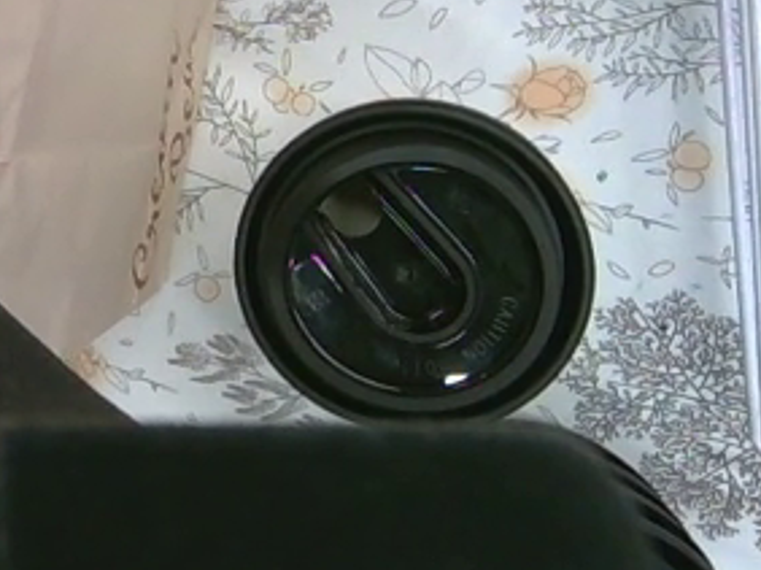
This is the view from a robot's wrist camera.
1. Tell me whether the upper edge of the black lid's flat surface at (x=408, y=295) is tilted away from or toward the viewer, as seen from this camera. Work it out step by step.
Normal (right, down, forward): [0.04, 0.16, -0.99]
Result: Toward.
